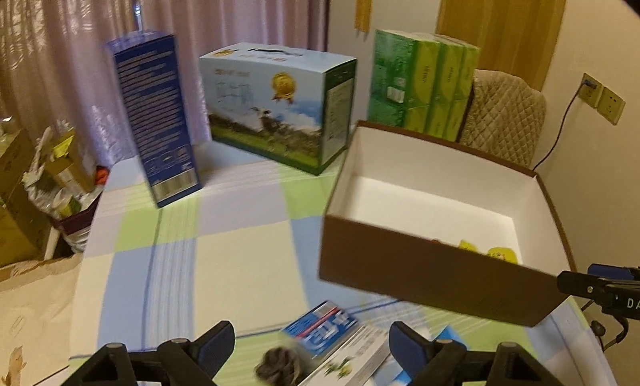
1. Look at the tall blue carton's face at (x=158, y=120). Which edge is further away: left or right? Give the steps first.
Normal (right, down, forward): [0.63, 0.53, -0.57]
Result: Right.
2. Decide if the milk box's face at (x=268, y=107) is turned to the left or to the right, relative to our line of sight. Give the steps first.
Normal (right, down, forward): [-0.48, 0.54, -0.69]
Result: Left.
